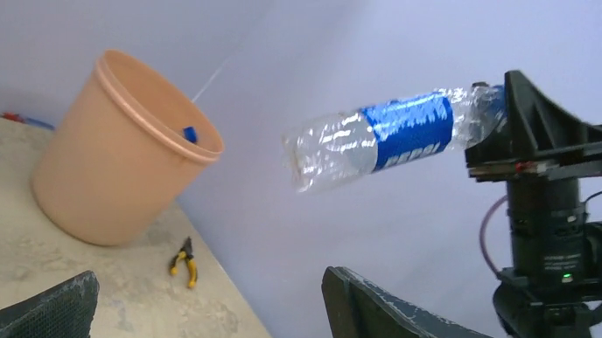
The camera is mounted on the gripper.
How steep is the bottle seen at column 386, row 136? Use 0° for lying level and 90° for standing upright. 50 degrees
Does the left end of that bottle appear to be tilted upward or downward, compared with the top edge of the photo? downward
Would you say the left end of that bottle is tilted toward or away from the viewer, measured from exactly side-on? toward the viewer
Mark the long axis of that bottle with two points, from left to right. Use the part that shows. column 288, row 163 and column 507, row 104
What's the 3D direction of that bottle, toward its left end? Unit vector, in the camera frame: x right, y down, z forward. x=-0.91, y=0.24, z=-0.34
